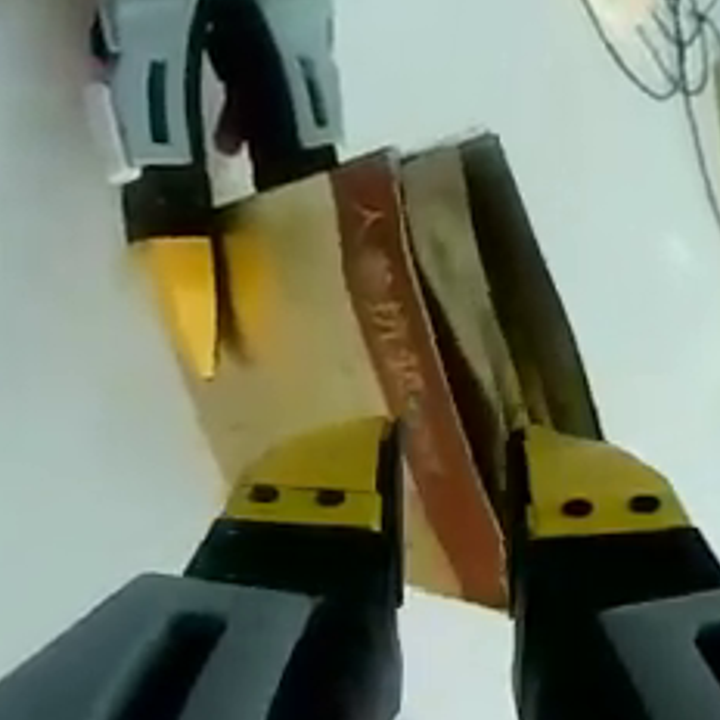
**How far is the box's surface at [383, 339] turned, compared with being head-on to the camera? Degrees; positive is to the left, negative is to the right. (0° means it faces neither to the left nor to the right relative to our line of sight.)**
49

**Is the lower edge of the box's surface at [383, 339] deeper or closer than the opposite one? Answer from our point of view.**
Deeper.

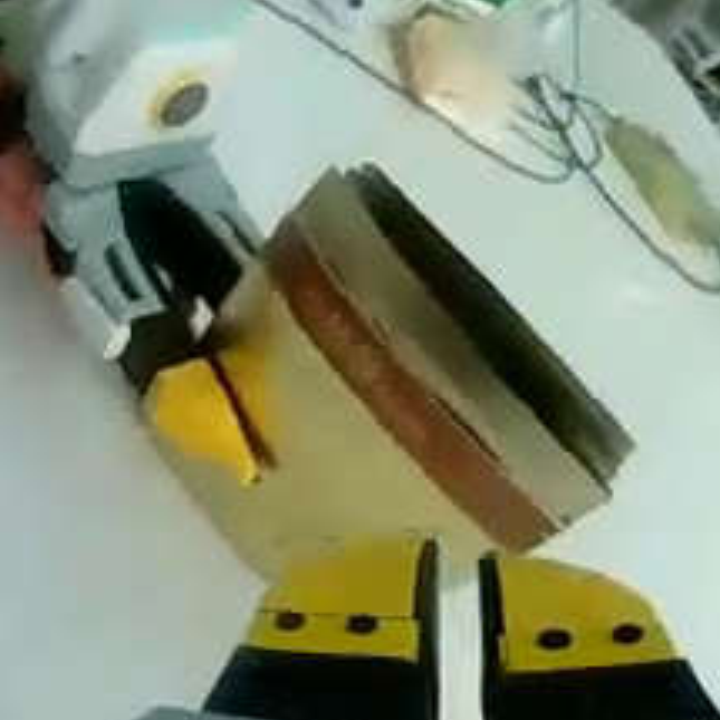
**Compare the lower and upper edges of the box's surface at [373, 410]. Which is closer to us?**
Upper.

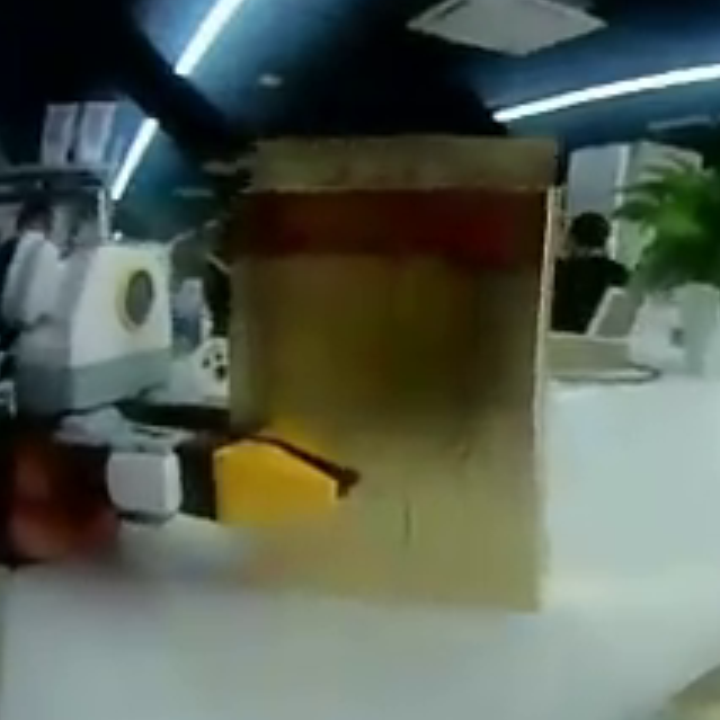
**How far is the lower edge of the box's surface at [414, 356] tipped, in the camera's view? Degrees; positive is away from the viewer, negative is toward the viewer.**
7

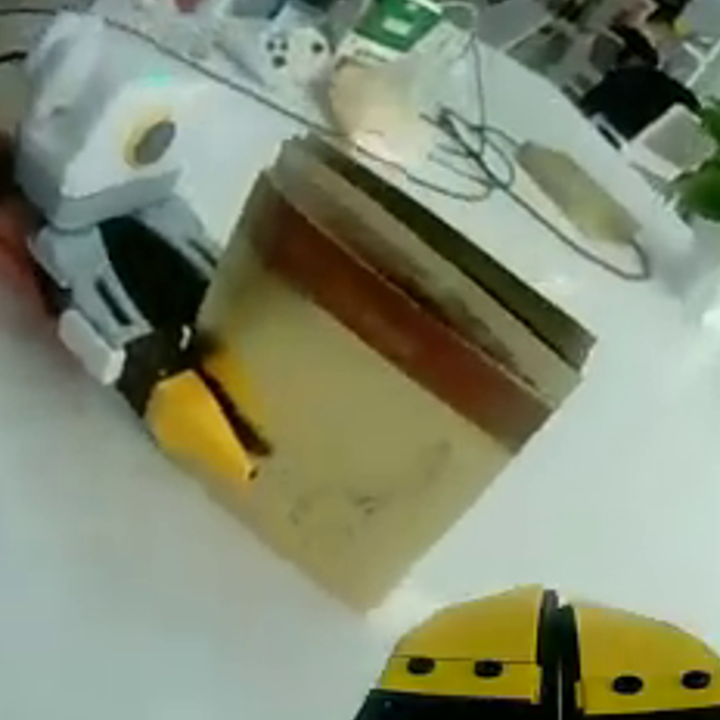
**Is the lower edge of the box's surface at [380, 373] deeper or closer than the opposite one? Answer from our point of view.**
Deeper.

